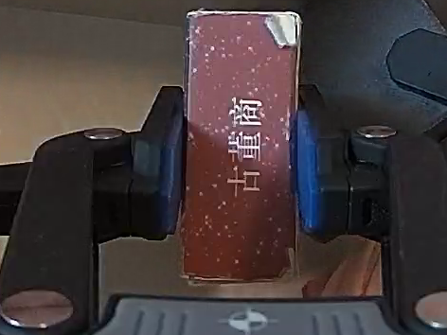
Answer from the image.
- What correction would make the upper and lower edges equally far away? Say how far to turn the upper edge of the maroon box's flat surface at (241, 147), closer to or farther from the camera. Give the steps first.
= Normal (right, down, forward): (-0.01, 0.04, -1.00)
Result: 0 deg
